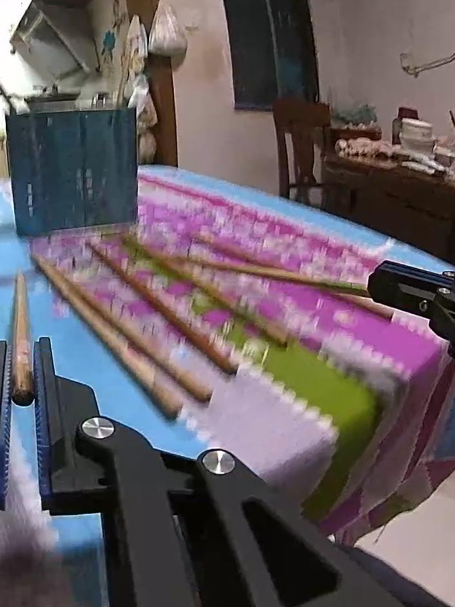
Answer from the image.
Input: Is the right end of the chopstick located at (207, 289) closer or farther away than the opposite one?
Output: closer
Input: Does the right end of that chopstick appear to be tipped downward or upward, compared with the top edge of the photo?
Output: down
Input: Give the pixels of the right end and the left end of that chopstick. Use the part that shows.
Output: (289, 342) and (123, 237)
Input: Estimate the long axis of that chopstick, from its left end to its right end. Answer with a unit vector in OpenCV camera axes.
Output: x=0.65, y=0.40, z=-0.64
